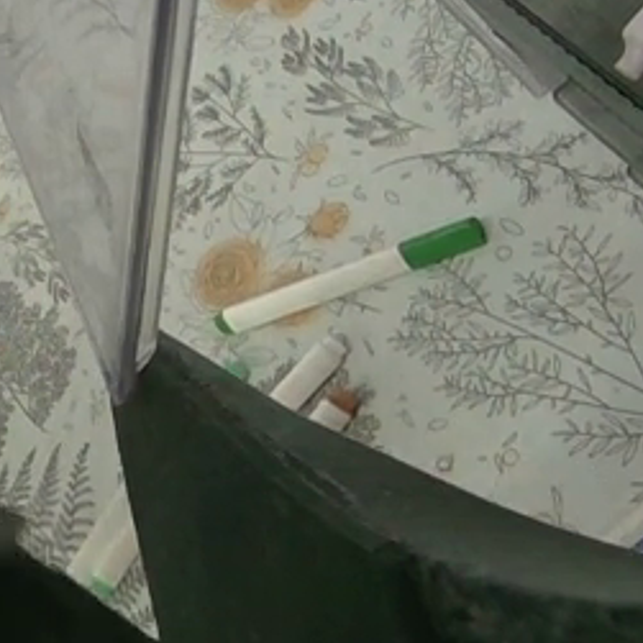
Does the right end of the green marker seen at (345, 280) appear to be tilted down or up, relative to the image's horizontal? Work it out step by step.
Ends: right (485, 229); left (216, 327)
Result: Up
